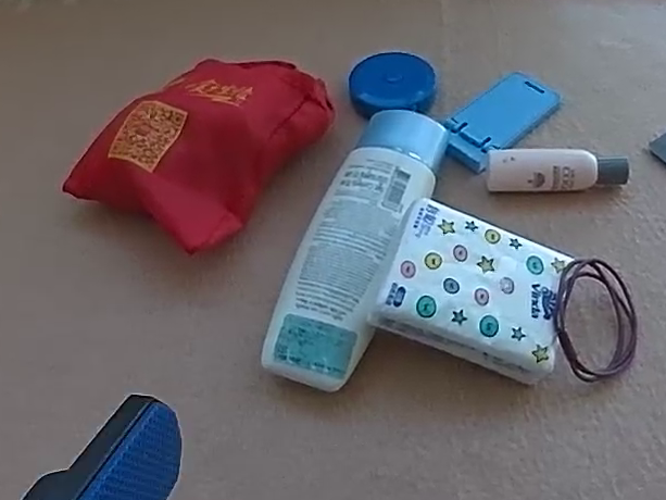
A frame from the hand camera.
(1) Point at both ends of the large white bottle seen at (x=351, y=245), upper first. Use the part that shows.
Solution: (x=411, y=109) and (x=293, y=381)
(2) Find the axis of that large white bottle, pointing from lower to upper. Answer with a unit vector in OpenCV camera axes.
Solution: x=0.37, y=-0.82, z=0.44
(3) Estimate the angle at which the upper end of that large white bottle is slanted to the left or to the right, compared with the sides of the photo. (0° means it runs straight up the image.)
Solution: 24° to the right
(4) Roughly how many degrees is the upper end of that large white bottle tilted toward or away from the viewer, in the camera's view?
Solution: 29° away from the viewer
